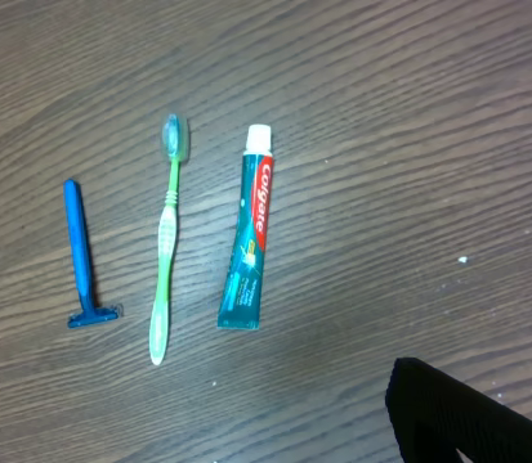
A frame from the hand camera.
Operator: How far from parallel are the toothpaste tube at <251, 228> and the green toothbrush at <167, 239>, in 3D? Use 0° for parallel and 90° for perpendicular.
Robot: 2°
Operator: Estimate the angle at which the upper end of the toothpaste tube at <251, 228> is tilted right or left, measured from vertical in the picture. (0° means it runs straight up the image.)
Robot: 7° right
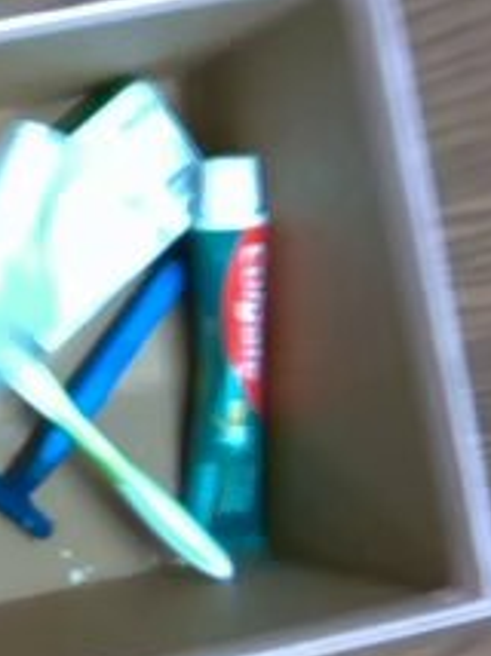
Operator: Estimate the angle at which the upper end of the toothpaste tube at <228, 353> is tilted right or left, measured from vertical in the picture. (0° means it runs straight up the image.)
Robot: 1° right
